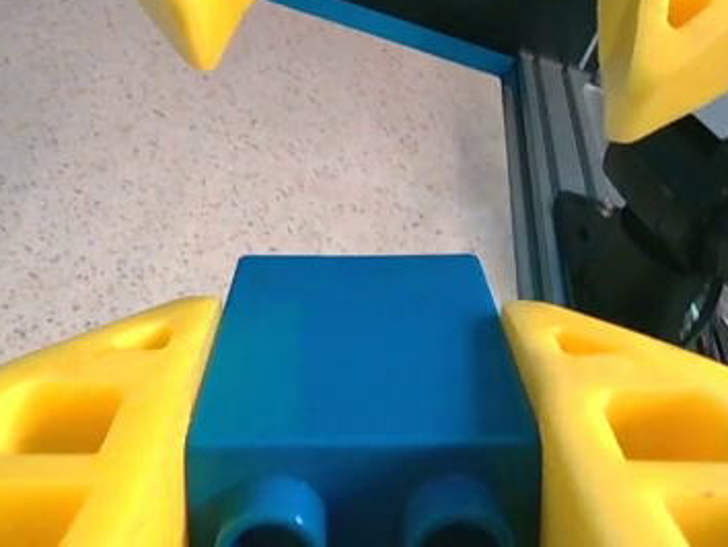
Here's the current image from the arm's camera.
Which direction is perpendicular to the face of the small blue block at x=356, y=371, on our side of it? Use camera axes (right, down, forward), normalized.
(0.02, -0.88, -0.48)
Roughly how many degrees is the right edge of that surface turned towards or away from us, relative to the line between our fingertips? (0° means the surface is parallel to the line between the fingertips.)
1° away.
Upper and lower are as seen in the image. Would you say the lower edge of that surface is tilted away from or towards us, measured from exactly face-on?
Towards.
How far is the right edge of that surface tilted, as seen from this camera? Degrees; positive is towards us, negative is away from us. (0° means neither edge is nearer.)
-2
